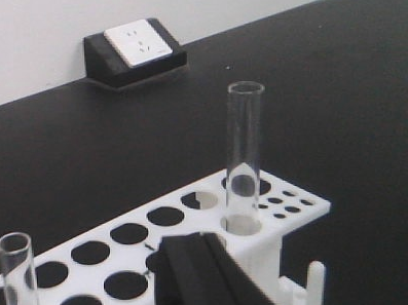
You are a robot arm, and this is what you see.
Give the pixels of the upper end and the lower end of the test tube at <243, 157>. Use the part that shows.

<243, 81> and <243, 235>

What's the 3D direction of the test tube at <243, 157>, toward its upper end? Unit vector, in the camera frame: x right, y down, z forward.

(-0.03, -0.87, -0.50)

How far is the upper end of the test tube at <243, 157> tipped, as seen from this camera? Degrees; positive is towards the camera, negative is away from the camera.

31

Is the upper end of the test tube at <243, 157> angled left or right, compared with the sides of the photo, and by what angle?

0°

